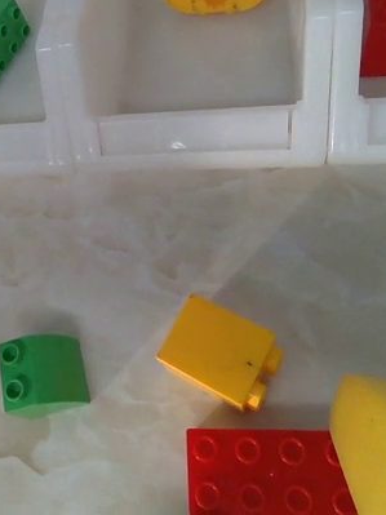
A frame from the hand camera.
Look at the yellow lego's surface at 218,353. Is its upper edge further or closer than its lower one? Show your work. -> Normal (right, down, forward): (-0.12, -0.37, -0.92)
Result: further
